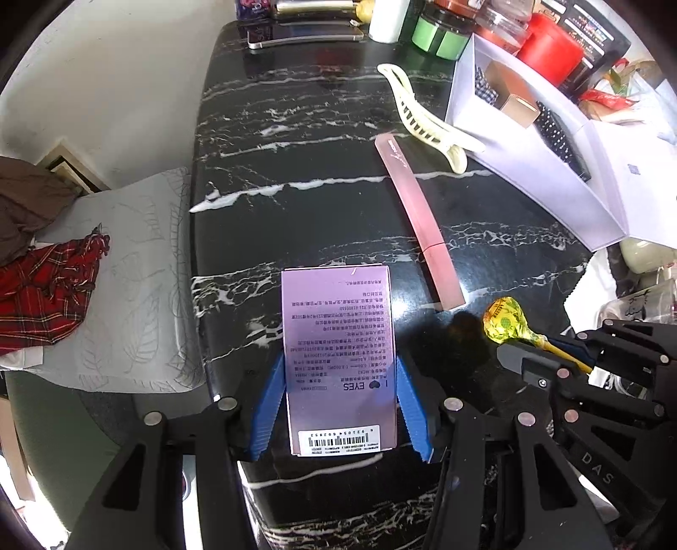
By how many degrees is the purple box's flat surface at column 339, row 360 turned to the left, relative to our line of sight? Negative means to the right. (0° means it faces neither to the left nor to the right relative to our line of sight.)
-2
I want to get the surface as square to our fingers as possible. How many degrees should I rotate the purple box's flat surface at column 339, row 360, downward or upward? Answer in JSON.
{"turn": "down", "degrees": 26}
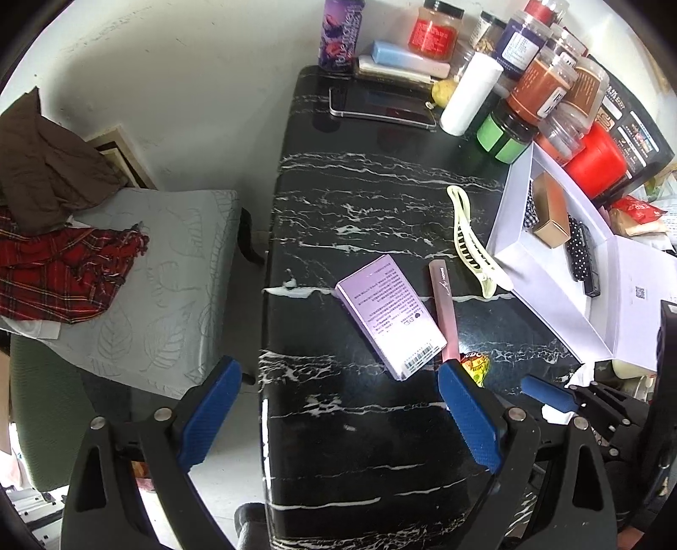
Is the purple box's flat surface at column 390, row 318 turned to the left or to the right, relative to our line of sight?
Right.
